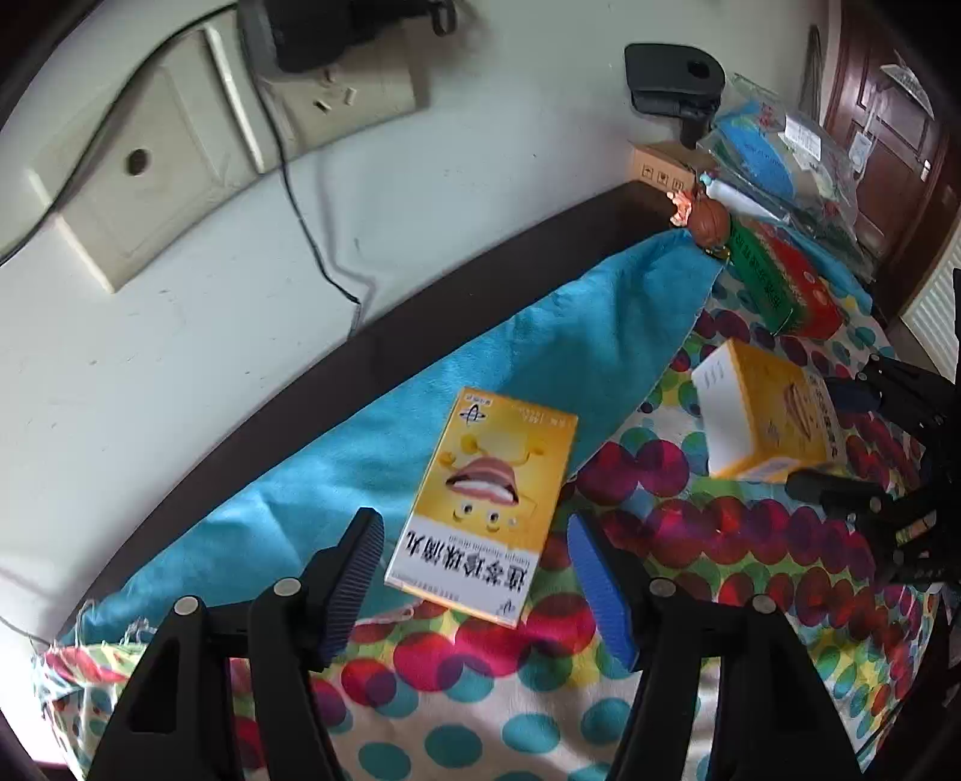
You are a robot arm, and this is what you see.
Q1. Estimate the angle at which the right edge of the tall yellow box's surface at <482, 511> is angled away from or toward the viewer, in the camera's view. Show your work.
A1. Normal (right, down, forward): (-0.05, -0.52, -0.85)
Result: toward by 3 degrees

